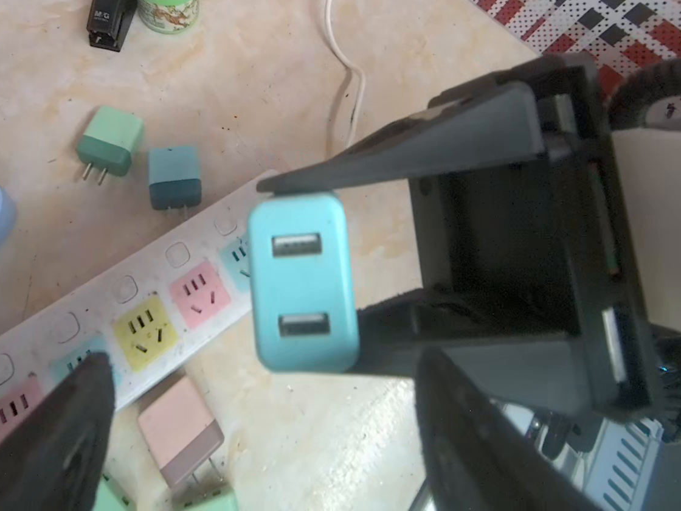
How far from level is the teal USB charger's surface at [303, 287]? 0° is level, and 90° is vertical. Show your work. Normal (right, down, forward): (0.01, 0.15, -0.99)
Up: (0.32, -0.23, -0.92)
Result: 28°.
